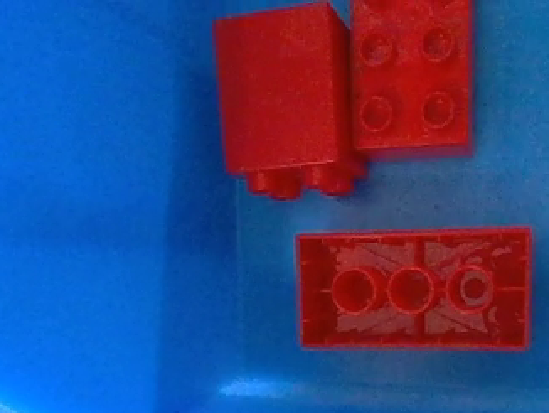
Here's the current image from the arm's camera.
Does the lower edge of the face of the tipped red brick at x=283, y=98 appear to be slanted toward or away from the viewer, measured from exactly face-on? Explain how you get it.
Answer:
Normal (right, down, forward): (-0.38, -0.09, -0.92)
Result: toward the viewer
